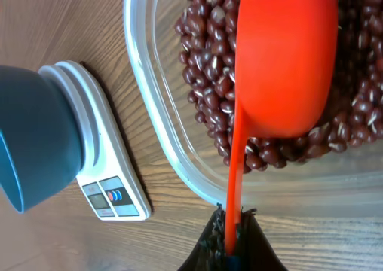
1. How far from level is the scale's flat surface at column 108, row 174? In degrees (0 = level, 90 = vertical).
5°
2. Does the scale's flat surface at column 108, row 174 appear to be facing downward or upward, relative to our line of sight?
downward
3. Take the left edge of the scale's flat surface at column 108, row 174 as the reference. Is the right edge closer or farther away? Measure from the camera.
closer
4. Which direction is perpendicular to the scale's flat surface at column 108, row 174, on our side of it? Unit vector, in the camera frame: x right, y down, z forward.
(-0.69, 0.32, -0.65)
